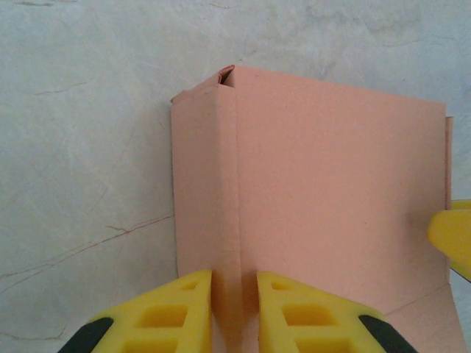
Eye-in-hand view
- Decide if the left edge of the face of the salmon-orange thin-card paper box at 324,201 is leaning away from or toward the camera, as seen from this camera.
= Toward
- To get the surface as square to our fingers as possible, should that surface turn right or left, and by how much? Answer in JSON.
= {"turn": "left", "degrees": 35}
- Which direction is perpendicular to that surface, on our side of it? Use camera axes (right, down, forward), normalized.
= x=0.55, y=0.02, z=-0.83
